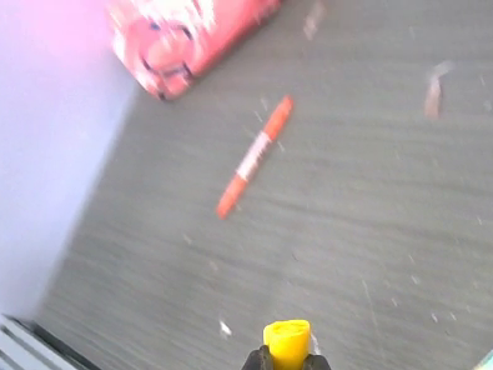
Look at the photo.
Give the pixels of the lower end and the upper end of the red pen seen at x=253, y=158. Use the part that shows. x=217, y=216 and x=292, y=98
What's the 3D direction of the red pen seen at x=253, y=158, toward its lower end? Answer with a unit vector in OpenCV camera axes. x=-0.55, y=0.84, z=-0.06
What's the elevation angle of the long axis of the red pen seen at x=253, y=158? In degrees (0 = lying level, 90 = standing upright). 0°
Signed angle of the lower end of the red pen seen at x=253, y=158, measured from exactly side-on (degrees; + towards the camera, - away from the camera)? 7
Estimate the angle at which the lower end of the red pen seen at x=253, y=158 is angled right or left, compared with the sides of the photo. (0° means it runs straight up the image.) 32° left
